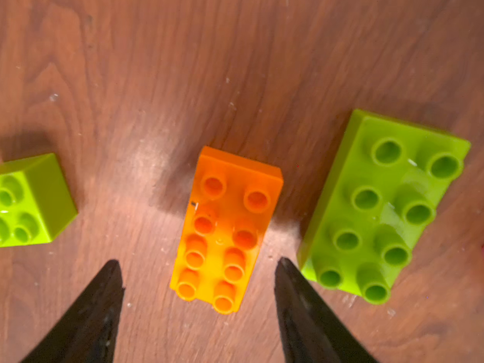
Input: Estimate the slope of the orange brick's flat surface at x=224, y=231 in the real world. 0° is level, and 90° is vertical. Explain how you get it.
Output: Normal (right, down, forward): [0.01, 0.44, -0.90]
Up: [-0.04, 0.46, -0.89]
Result: 3°
